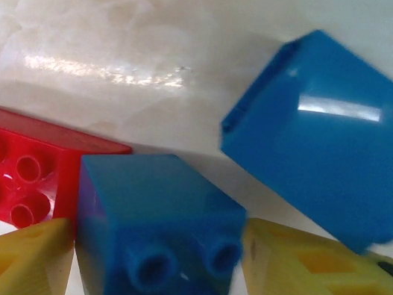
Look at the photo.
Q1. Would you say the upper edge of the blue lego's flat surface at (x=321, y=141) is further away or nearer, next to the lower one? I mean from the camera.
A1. nearer

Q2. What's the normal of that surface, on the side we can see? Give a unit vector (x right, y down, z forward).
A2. (-0.11, 0.25, -0.96)

